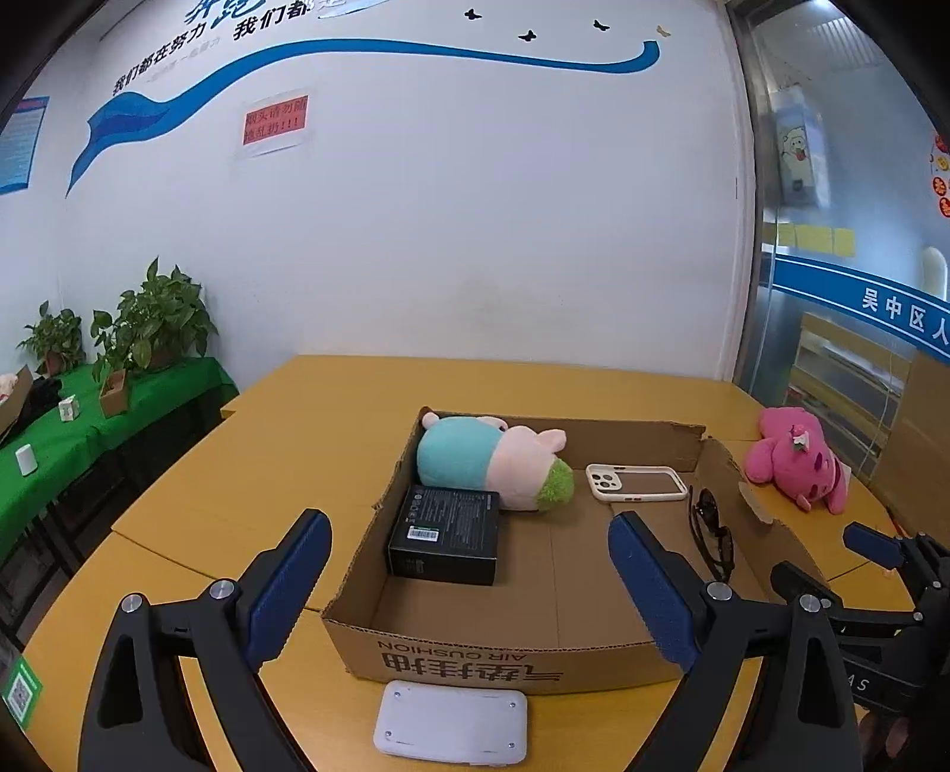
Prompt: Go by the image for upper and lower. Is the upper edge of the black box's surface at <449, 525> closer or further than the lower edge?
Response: Further

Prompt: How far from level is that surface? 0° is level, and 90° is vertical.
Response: 2°

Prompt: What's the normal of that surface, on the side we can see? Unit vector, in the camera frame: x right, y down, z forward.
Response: x=0.04, y=-0.92, z=-0.38

